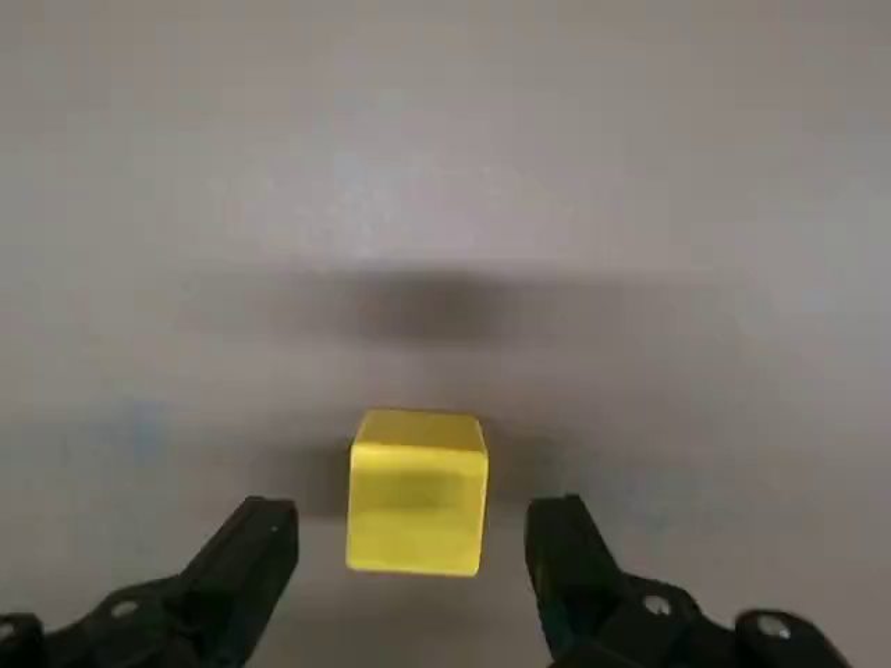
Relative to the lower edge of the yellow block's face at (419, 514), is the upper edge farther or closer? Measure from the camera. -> Closer.
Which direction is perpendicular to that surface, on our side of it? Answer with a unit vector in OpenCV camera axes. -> (0.03, 0.13, -0.99)
